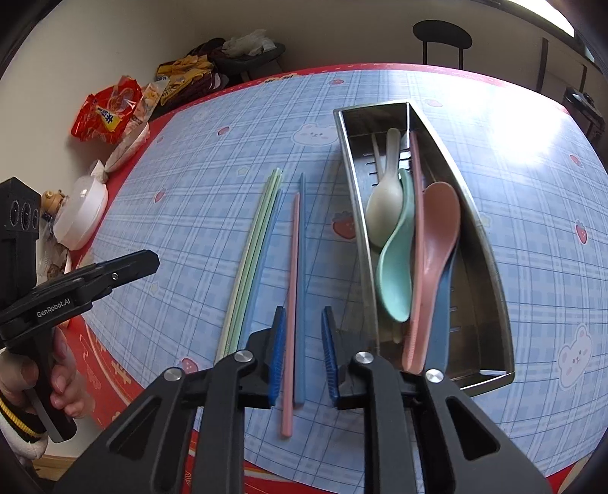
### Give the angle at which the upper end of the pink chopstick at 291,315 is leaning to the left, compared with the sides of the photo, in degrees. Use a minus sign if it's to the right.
-3

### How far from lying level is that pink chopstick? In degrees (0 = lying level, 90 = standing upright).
1°.

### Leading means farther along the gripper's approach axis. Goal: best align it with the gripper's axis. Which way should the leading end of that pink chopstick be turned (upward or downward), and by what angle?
Turn it down by 49°.

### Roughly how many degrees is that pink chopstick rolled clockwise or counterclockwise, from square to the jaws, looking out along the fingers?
CW by 2°.

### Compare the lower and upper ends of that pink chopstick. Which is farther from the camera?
Upper.

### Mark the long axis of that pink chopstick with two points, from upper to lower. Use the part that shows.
297,192 and 286,437

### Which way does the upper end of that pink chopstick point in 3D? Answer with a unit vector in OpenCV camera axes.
(0.03, -0.89, 0.46)

